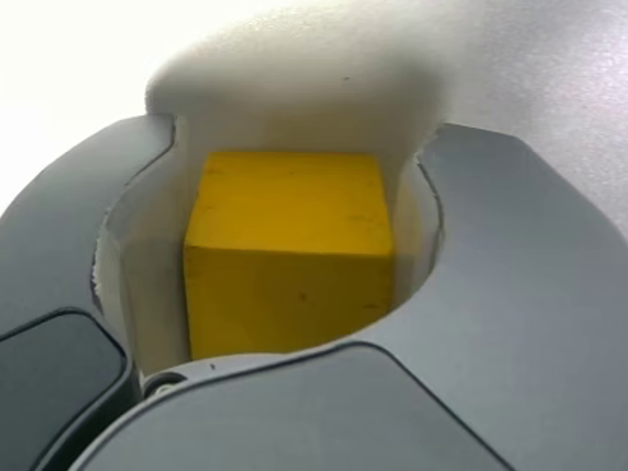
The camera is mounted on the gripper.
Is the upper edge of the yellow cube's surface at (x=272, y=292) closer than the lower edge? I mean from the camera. yes
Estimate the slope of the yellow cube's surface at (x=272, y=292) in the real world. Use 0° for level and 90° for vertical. 5 deg
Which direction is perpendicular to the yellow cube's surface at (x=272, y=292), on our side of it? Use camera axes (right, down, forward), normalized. [0.01, 0.53, -0.85]
